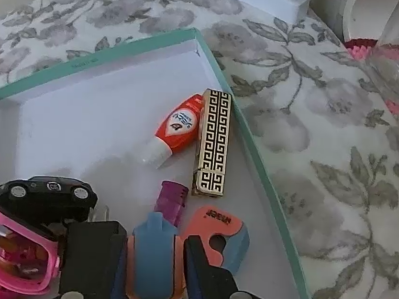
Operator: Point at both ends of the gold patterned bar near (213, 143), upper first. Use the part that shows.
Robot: (219, 90) and (207, 196)
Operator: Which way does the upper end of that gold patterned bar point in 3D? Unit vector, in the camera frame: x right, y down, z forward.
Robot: [0.12, -0.94, 0.31]
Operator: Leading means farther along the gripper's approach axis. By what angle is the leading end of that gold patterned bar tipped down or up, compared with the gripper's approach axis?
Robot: up by 61 degrees
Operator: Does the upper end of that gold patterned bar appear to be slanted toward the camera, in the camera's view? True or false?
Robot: false
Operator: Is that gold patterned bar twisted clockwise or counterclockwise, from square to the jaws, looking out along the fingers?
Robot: clockwise
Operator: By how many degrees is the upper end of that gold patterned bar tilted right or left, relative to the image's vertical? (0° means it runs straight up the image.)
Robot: right by 6 degrees
